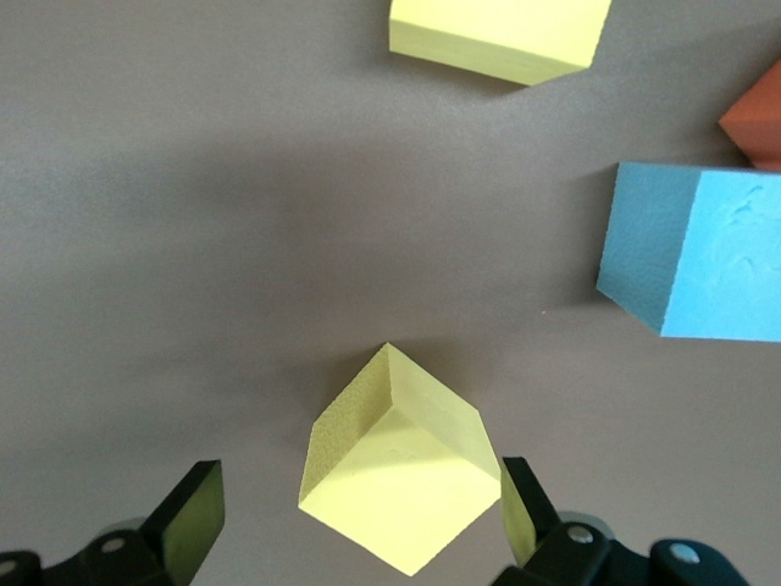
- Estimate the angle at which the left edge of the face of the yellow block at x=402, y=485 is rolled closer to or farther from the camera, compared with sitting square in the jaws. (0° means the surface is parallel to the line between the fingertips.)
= Closer to the camera by 1°
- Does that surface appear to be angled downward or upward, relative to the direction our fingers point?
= Downward
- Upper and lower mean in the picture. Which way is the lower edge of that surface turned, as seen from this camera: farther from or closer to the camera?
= Farther from the camera
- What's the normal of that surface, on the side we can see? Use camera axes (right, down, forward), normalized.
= x=0.03, y=0.30, z=-0.95
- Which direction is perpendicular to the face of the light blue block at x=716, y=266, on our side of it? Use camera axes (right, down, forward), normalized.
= x=-0.01, y=0.31, z=-0.95
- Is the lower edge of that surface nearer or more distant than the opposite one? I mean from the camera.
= More distant
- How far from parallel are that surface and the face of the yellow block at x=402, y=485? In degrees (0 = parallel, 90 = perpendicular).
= 2°
